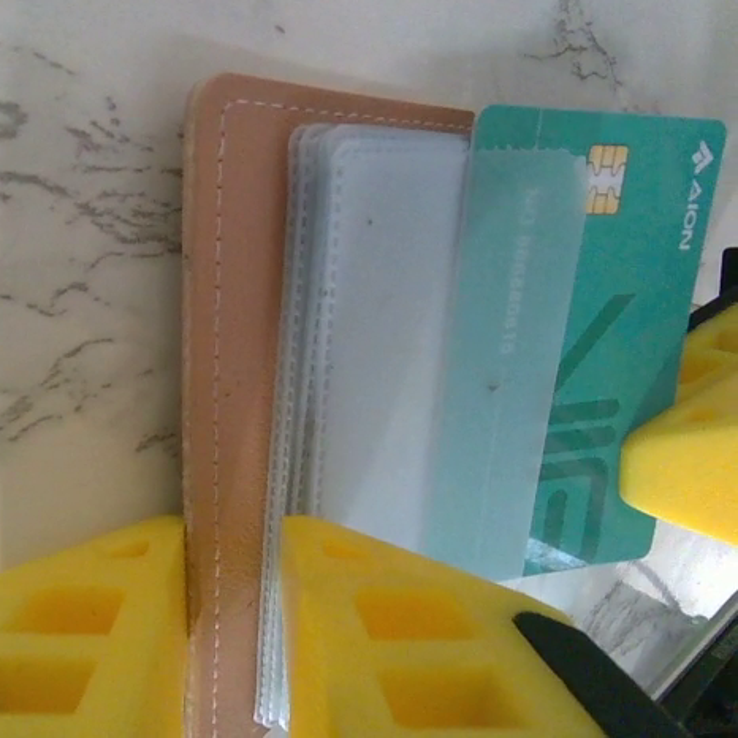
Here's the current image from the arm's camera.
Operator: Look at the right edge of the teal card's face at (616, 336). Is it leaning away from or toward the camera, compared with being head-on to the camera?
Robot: away
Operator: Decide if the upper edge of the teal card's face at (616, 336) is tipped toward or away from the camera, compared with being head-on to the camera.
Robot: toward
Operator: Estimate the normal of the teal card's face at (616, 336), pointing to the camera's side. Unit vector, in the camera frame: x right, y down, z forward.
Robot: (0.54, 0.29, -0.79)
